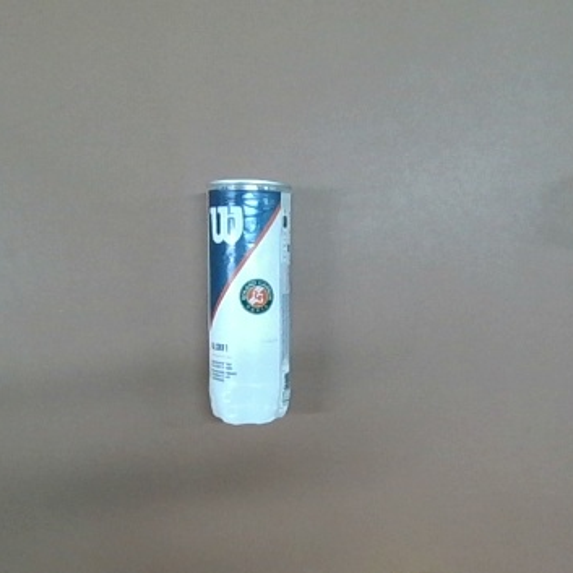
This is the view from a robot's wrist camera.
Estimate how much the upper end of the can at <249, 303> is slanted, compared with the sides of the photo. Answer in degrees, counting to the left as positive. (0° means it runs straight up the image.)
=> -2
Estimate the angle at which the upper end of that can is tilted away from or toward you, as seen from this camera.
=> Toward me by 6°
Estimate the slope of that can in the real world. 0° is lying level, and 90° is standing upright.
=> 1°
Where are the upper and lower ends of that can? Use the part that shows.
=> <253, 179> and <246, 422>
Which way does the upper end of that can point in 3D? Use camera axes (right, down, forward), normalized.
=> x=0.05, y=-1.00, z=-0.07
